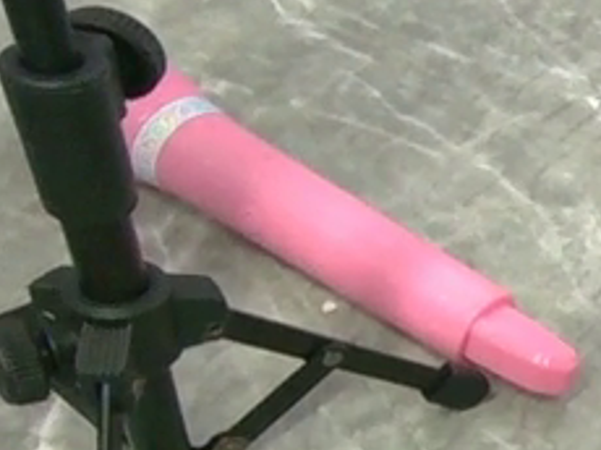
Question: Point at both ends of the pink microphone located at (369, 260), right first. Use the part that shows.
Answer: (572, 384) and (125, 110)

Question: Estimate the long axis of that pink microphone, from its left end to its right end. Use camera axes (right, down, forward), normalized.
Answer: (0.70, 0.48, -0.53)

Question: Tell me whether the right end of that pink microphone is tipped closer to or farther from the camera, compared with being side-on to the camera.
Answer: closer

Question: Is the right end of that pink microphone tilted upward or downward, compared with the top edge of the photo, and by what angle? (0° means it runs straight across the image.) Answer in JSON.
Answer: {"direction": "down", "degrees": 32}

